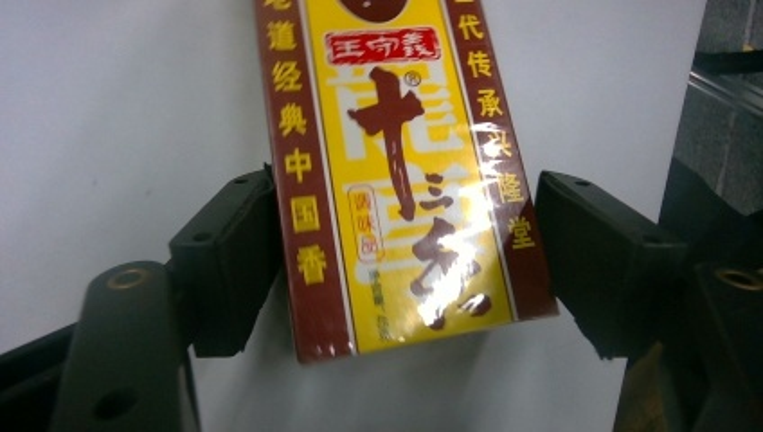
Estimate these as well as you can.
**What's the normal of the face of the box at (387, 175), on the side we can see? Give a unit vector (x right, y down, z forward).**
(0.14, -0.21, -0.97)

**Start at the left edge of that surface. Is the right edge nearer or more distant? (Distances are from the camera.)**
more distant

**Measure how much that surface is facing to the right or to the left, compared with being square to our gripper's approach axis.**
right by 9°

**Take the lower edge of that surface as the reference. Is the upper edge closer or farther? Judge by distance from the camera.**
farther

